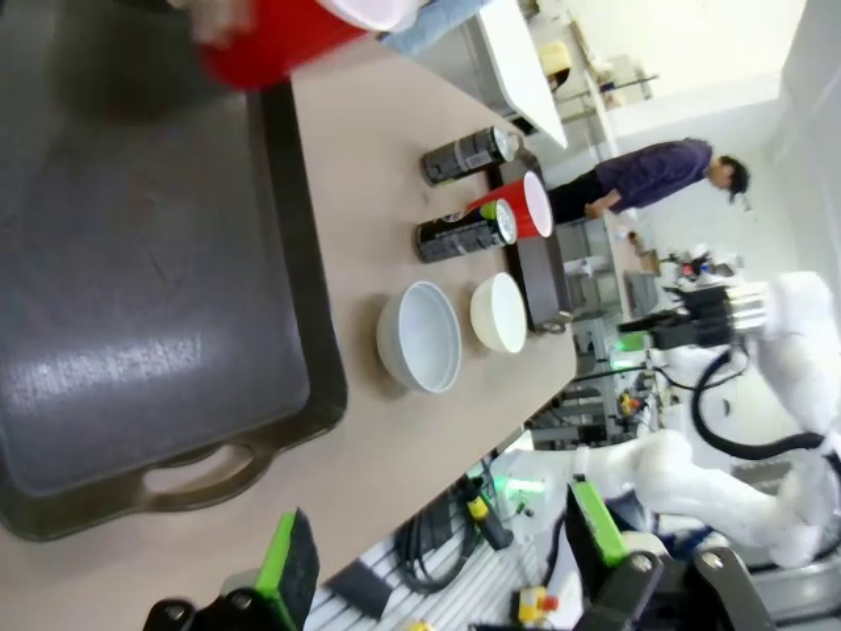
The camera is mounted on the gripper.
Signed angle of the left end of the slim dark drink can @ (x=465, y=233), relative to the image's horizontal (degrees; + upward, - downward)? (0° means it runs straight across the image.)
-15

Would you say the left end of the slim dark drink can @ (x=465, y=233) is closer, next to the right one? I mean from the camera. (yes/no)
no

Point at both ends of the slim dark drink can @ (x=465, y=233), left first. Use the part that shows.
(x=415, y=247) and (x=515, y=220)

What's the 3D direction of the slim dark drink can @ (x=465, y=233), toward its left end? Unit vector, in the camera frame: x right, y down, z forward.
x=-0.83, y=0.15, z=0.53

